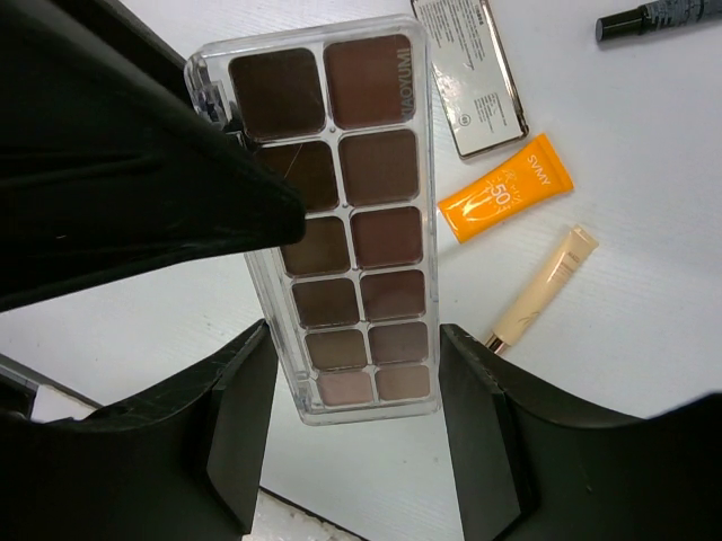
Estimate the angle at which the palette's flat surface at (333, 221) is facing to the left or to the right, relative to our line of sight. Left by 4 deg.
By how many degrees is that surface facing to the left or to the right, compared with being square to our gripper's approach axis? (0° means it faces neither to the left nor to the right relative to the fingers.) 0 deg.
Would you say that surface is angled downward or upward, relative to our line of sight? Down.
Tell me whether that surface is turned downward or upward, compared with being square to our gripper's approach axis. Up.
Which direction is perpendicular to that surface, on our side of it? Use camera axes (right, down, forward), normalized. x=-0.01, y=0.59, z=-0.81
